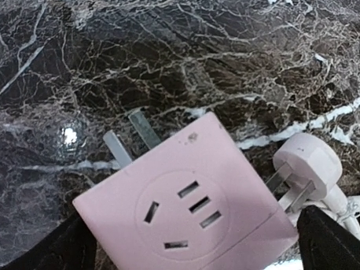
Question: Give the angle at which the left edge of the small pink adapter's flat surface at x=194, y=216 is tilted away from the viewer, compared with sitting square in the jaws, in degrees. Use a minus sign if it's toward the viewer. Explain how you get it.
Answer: Normal (right, down, forward): x=0.05, y=-0.12, z=-0.99
Line between the fingertips: x=1.00, y=-0.01, z=-0.07
Result: -7

